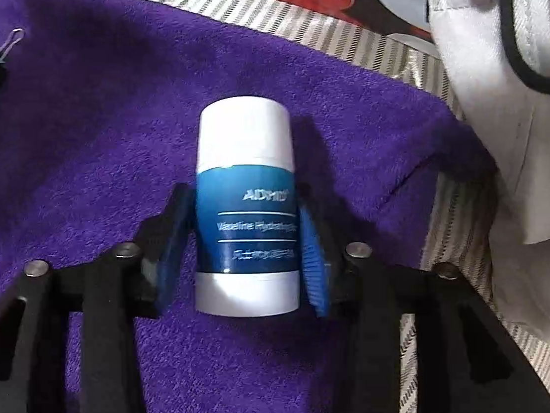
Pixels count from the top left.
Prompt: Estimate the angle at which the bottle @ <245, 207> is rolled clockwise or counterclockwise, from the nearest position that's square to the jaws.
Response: Counterclockwise by 1°.

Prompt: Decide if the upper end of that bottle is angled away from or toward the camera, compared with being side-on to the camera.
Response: Away.

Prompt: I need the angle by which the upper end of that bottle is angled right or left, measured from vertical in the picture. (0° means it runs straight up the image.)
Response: Left by 1°.

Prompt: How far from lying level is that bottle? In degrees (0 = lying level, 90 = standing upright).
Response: 1°.

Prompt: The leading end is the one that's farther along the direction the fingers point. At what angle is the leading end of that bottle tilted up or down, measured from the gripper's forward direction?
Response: Up by 48°.

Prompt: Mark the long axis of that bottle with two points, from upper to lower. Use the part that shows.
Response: <243, 96> and <246, 316>

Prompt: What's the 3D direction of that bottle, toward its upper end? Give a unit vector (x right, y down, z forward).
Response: [-0.05, -0.98, 0.17]

